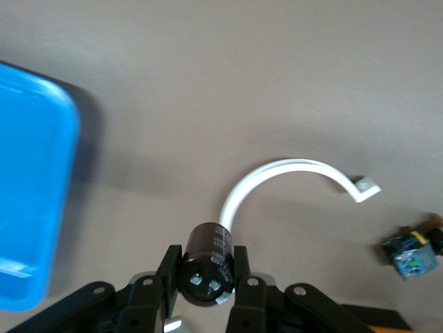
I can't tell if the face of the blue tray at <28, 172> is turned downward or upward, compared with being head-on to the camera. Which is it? down
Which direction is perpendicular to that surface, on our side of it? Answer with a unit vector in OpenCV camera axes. x=-0.03, y=0.23, z=-0.97
